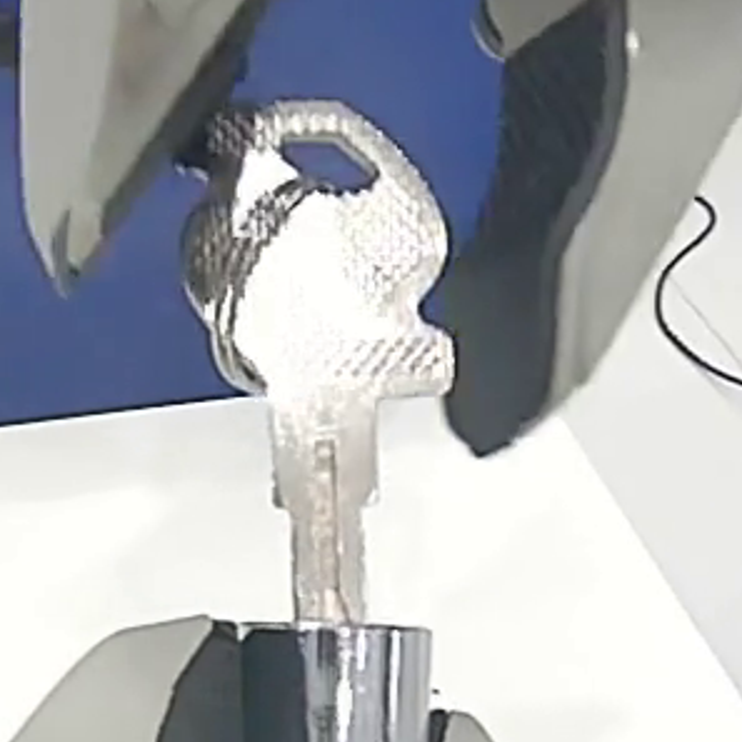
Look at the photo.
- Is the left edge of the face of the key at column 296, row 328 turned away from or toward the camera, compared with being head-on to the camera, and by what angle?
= Toward the camera by 2°
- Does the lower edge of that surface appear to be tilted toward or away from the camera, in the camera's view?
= Toward the camera
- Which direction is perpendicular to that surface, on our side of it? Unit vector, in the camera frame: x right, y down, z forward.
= (0.10, -0.12, -0.99)
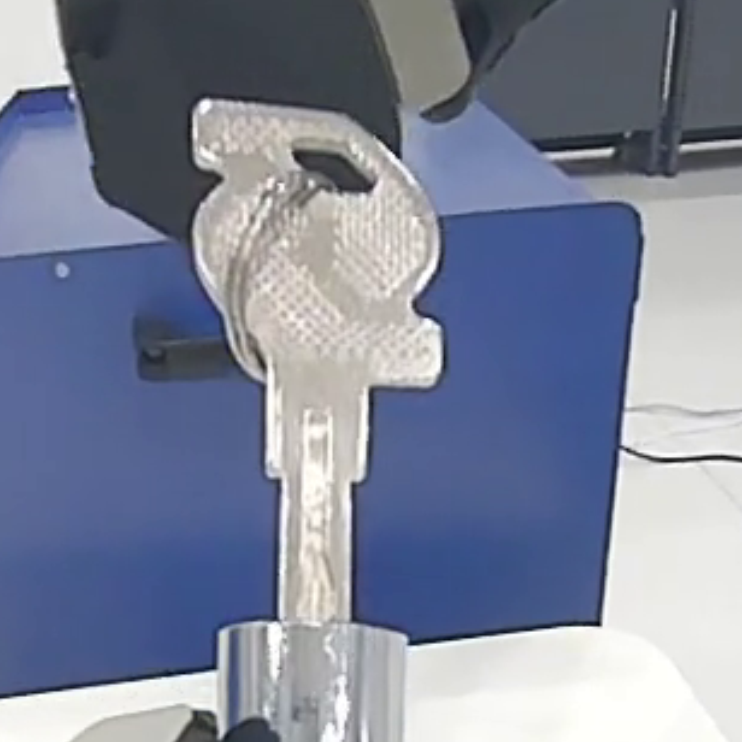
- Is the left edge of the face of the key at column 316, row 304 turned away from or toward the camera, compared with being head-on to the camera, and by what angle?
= Toward the camera by 3°
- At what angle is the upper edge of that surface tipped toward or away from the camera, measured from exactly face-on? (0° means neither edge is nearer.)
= Away from the camera by 31°
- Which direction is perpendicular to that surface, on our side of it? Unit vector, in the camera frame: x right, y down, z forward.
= (0.09, -0.47, -0.88)
